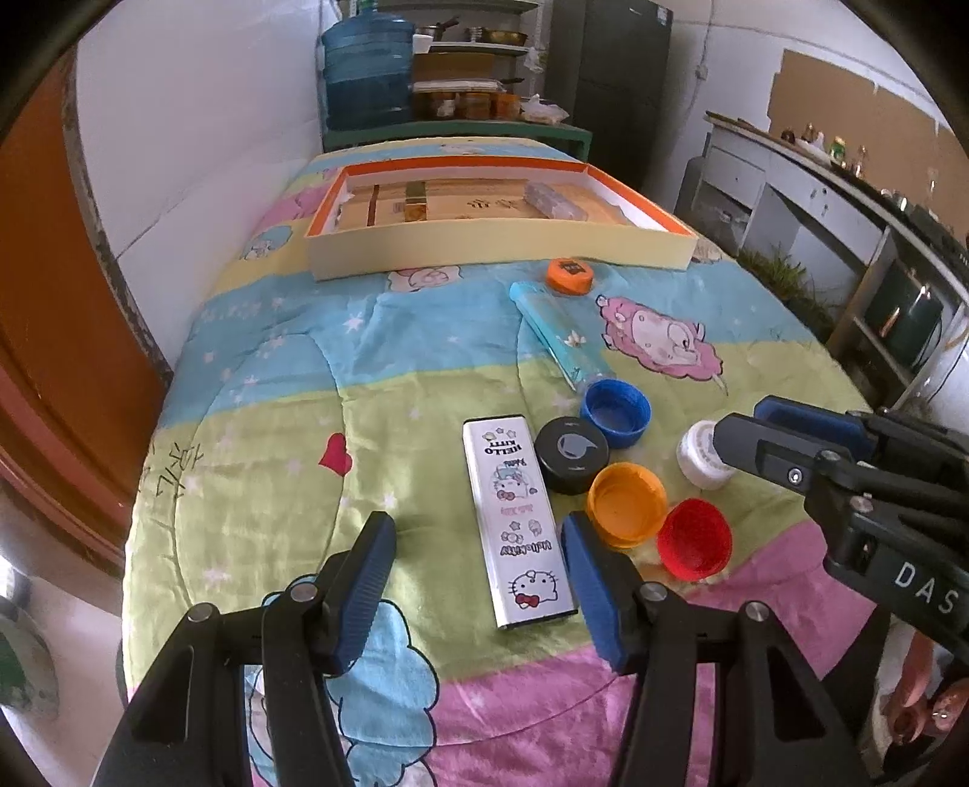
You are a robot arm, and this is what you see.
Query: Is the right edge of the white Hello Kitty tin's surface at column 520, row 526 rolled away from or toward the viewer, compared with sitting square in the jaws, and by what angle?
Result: away from the viewer by 1°
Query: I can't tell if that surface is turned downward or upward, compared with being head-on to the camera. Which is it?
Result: upward
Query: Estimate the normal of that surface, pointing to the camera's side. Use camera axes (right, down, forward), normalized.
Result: x=0.04, y=-0.67, z=-0.74
